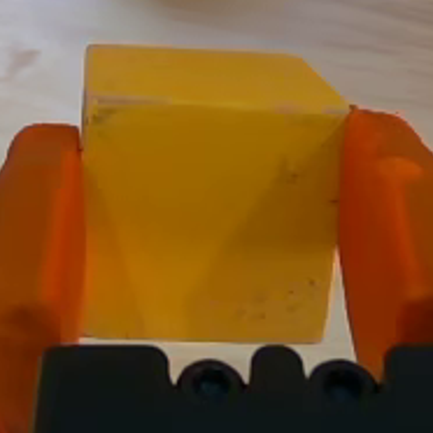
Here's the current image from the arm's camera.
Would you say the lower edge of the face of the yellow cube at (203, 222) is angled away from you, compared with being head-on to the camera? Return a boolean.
True
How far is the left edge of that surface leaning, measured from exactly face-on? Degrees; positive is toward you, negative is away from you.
5
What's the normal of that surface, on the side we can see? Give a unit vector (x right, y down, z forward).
[0.09, 0.46, -0.89]
